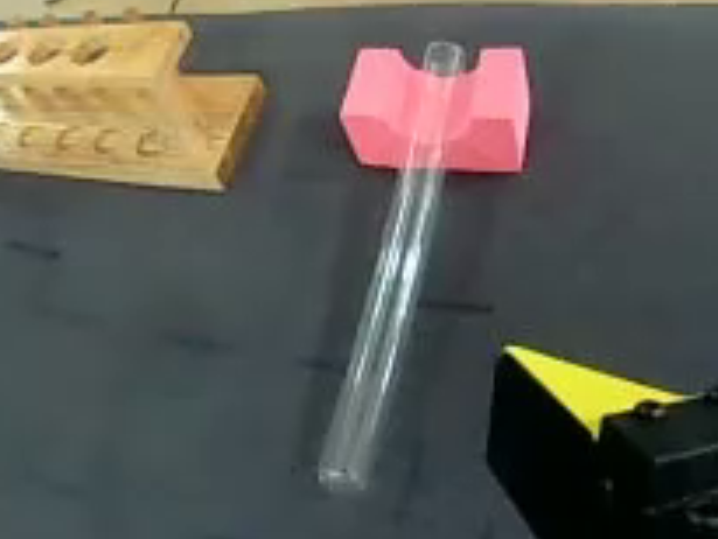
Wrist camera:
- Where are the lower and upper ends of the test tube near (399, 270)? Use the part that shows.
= (339, 493) and (446, 42)
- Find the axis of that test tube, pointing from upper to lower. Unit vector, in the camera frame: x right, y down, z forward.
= x=-0.23, y=0.92, z=-0.30
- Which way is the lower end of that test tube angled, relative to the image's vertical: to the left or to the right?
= Left.
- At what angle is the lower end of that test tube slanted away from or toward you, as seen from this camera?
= 20° toward.
